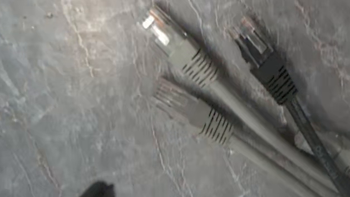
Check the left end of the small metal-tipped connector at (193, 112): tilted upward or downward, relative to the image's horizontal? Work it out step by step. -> Ends: left (154, 87); right (231, 137)
Result: up
